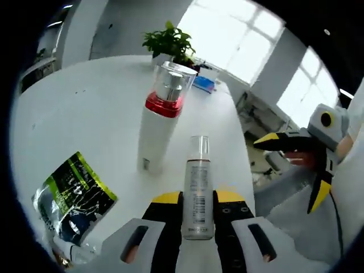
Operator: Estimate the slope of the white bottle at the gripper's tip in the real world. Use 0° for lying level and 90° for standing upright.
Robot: 11°
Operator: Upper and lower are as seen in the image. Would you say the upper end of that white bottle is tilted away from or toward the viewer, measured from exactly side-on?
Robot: Away
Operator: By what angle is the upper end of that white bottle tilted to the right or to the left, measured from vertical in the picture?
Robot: 1° right
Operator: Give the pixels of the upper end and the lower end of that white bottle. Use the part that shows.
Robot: [199, 136] and [196, 240]
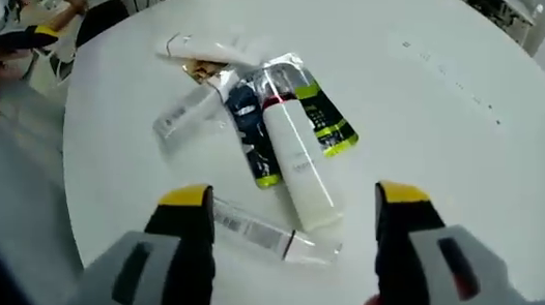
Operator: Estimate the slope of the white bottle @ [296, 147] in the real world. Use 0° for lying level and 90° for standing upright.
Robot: 1°
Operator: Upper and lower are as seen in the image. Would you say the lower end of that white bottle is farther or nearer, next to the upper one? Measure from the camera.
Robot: Nearer
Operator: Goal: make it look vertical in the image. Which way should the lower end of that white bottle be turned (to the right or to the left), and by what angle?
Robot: Turn it 20° left
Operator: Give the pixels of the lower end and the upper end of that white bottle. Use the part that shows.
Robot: [326, 225] and [268, 68]
